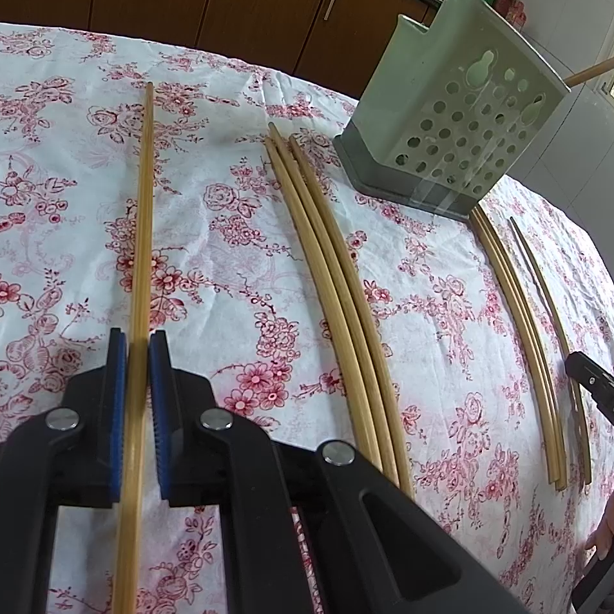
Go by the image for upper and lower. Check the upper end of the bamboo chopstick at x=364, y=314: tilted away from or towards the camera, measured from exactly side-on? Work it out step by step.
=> Ends: upper x=289, y=137; lower x=407, y=500
Axis, lower to upper (right, down, forward): [-0.26, -0.86, 0.44]
Result: away
